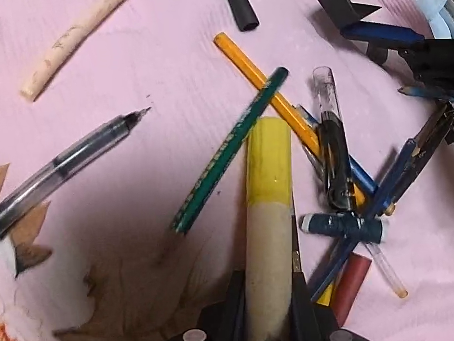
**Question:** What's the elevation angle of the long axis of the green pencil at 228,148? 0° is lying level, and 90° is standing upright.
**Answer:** 0 deg

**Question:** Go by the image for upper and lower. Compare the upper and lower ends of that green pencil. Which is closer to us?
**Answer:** the lower end

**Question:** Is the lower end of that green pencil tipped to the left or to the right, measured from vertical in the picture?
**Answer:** to the left

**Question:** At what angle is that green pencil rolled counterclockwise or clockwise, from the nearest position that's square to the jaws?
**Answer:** 32 deg clockwise

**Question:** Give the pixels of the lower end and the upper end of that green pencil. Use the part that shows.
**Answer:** 176,232 and 284,67

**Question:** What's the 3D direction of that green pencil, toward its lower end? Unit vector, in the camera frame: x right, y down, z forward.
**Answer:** [-0.48, 0.77, -0.41]

